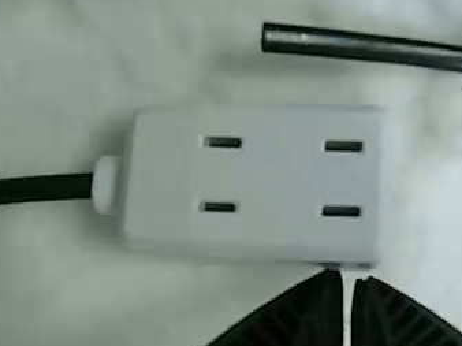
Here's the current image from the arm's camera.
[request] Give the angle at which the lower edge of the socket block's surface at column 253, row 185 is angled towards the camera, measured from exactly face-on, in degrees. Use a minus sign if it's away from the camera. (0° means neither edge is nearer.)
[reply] 1
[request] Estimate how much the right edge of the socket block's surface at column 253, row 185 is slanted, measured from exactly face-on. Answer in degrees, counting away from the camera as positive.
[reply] -12
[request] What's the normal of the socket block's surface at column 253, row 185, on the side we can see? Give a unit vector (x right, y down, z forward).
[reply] (-0.24, -0.04, -0.97)
